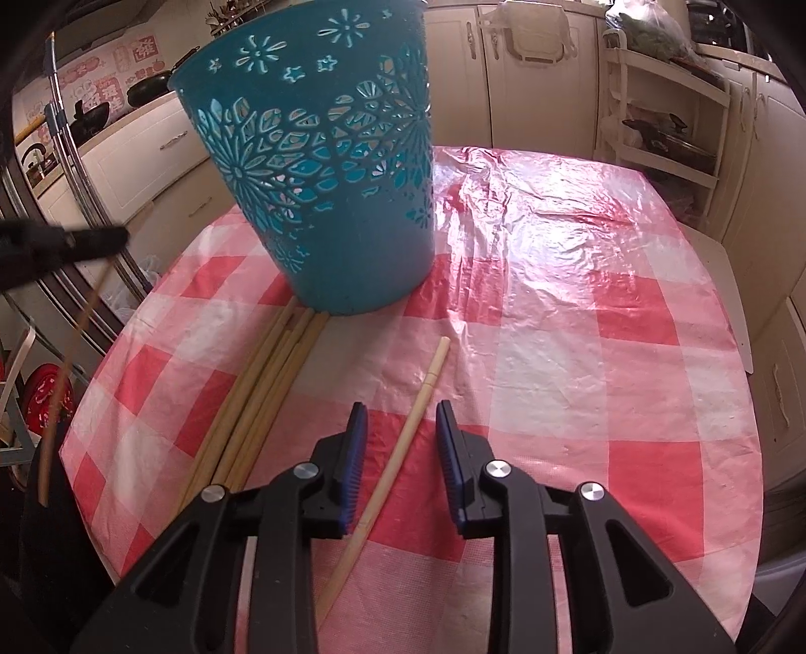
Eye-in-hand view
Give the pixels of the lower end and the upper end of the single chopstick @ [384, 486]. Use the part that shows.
[313, 626] and [448, 337]
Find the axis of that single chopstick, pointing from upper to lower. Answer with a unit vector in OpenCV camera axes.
(-0.38, 0.73, -0.57)
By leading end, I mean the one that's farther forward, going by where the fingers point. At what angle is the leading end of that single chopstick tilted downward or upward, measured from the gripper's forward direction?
up by 39°
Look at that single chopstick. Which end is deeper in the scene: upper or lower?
upper
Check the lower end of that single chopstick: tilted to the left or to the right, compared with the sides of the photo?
left
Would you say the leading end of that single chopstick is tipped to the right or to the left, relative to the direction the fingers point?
right
